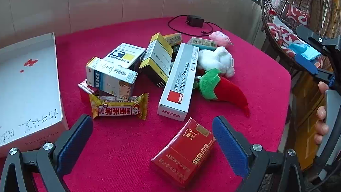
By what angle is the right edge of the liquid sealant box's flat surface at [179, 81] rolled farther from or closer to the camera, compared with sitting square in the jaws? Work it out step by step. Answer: Normal (right, down, forward): (0.17, -0.59, -0.79)
Line between the fingertips: (0.99, 0.00, 0.14)
Result: Farther by 3 degrees
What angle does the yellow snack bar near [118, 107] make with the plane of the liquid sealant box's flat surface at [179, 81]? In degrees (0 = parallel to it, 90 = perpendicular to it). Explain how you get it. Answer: Ends: right [148, 107]; left [87, 106]
Axis, left to right (right, down, forward): (0.91, 0.00, 0.42)
Other normal: (0.17, -0.59, -0.79)
Result: 11 degrees
